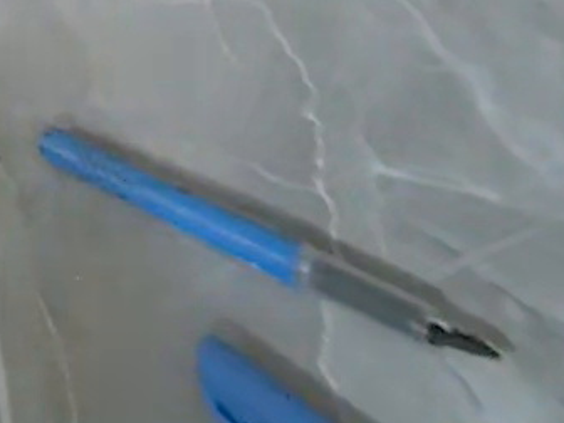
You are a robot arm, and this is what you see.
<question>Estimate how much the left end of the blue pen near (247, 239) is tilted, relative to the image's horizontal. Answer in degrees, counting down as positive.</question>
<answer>-25</answer>
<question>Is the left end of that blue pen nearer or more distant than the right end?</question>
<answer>more distant</answer>
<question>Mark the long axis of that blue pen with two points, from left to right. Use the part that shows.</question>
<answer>(40, 141) and (500, 358)</answer>
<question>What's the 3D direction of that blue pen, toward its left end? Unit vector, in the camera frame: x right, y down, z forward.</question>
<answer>[-0.89, -0.29, 0.36]</answer>
